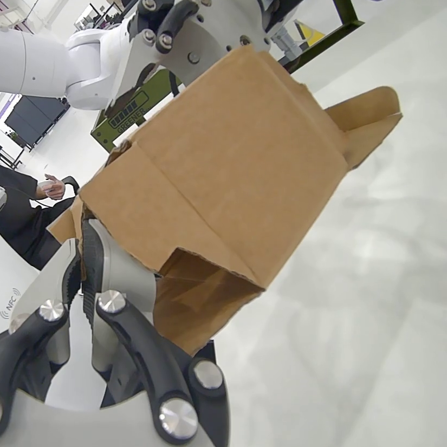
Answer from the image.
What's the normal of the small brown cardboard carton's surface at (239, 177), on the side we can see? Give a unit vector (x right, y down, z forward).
x=0.62, y=-0.19, z=-0.76
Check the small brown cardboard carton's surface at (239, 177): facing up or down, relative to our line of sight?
Up
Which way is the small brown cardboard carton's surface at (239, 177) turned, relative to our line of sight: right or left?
Right
